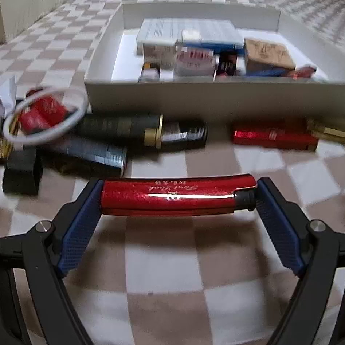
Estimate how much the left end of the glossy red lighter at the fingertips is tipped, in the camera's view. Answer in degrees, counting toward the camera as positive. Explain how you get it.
Ends: left [101, 199]; right [257, 189]
Axis, right to left (right, down, forward): [-1.00, 0.05, -0.06]
Result: 5
